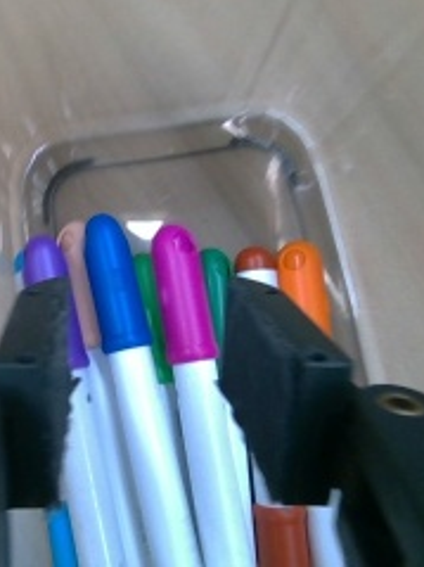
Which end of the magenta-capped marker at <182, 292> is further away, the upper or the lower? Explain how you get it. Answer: Ends: upper <168, 225>; lower <195, 360>
Axis, lower to upper (right, down, forward): x=-0.20, y=-0.96, z=0.17
Result: The upper end.
